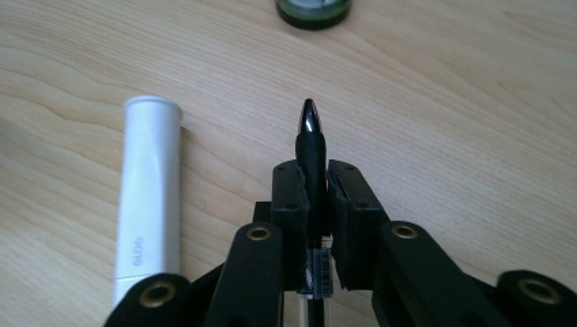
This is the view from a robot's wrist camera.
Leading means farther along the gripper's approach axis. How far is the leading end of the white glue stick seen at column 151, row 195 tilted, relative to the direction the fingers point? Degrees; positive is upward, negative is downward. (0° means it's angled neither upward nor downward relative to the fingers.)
52
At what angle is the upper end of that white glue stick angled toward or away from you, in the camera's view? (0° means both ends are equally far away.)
17° away
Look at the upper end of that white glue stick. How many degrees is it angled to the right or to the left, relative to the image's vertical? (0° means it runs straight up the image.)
2° right
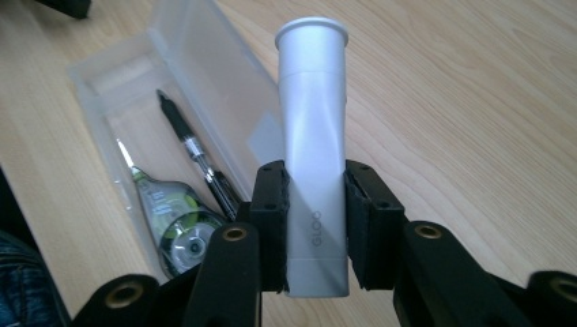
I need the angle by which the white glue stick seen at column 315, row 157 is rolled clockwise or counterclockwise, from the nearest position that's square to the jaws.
2° CCW
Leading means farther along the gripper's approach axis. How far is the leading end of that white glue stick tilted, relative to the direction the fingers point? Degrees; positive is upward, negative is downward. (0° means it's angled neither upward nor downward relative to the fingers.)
63
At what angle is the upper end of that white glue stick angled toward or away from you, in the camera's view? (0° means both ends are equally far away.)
12° away
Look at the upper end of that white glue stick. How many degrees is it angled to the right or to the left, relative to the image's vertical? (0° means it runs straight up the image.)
2° left
